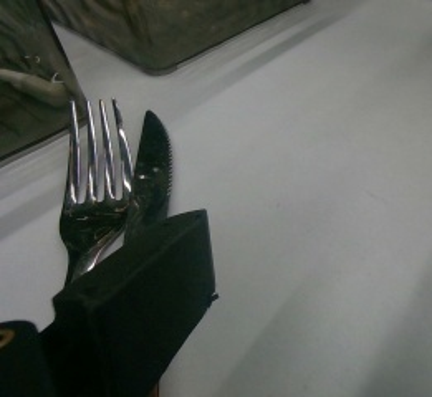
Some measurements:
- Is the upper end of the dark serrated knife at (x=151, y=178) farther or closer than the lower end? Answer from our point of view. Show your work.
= Ends: upper (x=159, y=113); lower (x=144, y=243)
Axis, lower to upper (right, down, forward): x=-0.01, y=-0.79, z=0.62
Result: Farther
